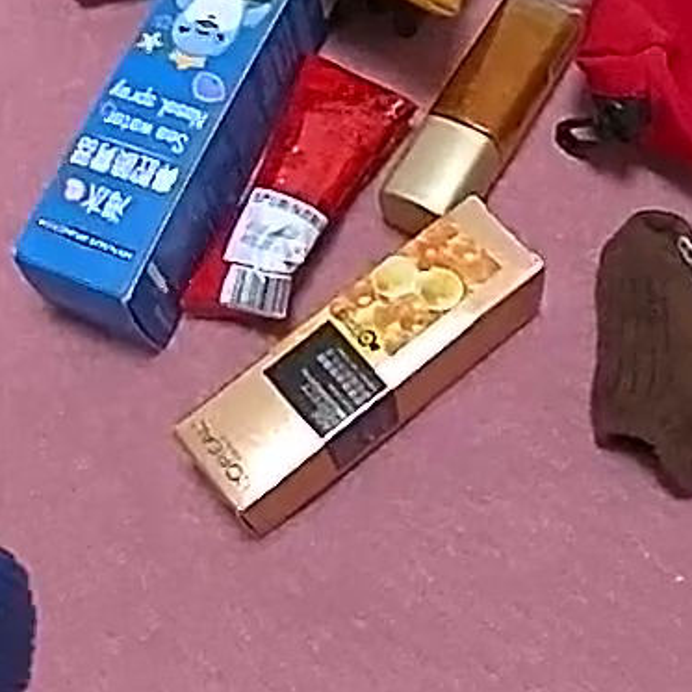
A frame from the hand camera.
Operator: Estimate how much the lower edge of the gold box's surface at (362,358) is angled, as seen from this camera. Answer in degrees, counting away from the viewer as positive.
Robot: -17
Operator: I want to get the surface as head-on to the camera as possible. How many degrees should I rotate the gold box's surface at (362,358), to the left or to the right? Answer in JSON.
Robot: {"turn": "right", "degrees": 3}
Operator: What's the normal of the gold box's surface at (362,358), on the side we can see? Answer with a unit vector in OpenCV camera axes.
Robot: (-0.07, -0.31, -0.95)
